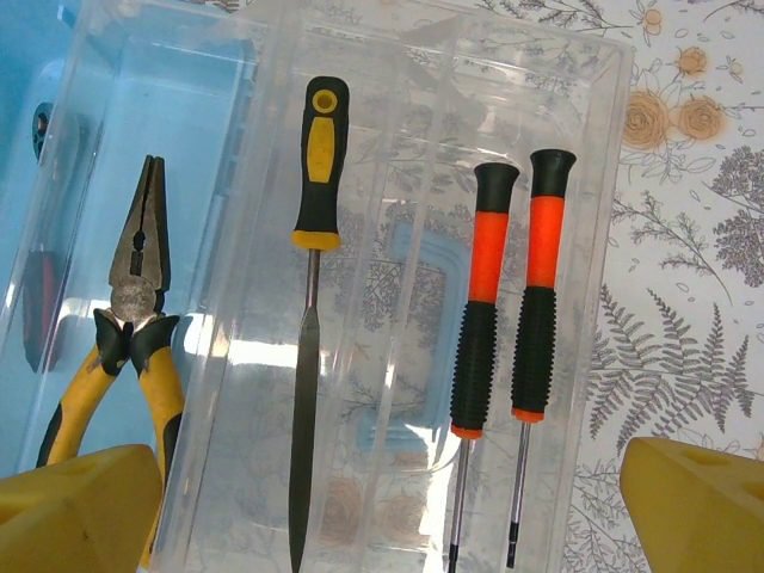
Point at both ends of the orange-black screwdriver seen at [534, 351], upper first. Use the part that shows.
[554, 149] and [510, 568]
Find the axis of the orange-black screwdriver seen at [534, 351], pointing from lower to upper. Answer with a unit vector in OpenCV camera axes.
(0.10, -1.00, -0.01)
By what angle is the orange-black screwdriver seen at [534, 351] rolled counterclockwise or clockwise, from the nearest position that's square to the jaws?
CW by 7 deg
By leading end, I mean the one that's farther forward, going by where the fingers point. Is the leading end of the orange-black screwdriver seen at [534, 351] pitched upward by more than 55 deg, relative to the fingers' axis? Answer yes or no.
yes
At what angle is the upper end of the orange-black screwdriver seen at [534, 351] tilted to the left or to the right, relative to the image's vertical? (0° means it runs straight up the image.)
right by 6 deg
